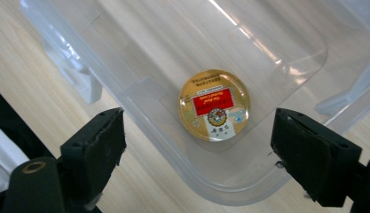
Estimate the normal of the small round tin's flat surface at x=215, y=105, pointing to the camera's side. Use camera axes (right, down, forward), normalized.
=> [-0.06, -0.02, -1.00]
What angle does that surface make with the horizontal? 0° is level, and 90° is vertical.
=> 1 deg
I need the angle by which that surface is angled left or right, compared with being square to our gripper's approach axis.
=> 5 deg left
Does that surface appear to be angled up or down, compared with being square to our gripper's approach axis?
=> up
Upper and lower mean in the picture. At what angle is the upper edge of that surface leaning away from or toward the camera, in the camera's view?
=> 2 deg away
